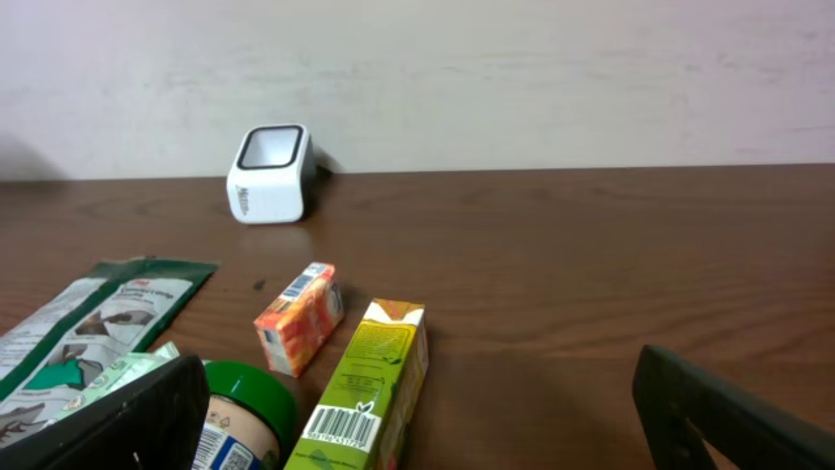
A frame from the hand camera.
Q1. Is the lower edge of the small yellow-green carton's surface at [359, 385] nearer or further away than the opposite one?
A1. Nearer.

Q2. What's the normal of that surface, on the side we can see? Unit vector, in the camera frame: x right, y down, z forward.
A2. [-0.05, -0.85, -0.52]

